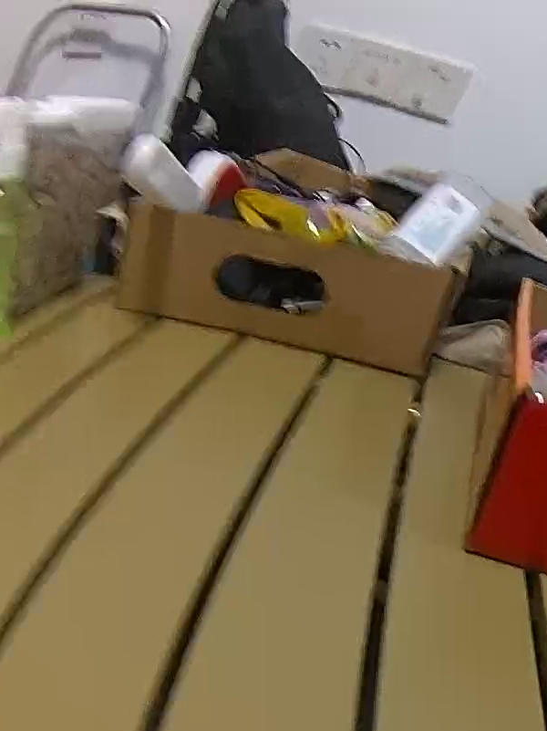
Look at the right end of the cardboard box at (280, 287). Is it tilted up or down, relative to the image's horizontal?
Down
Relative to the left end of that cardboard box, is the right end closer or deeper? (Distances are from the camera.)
Closer
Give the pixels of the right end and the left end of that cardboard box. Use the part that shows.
(442, 334) and (118, 250)
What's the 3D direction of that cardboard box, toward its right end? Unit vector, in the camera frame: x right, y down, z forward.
x=0.95, y=0.28, z=-0.16
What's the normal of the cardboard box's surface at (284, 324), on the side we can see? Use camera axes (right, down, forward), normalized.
x=-0.26, y=0.36, z=-0.90
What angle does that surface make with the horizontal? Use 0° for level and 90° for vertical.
88°
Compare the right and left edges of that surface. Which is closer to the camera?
Right
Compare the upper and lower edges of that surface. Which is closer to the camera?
Upper
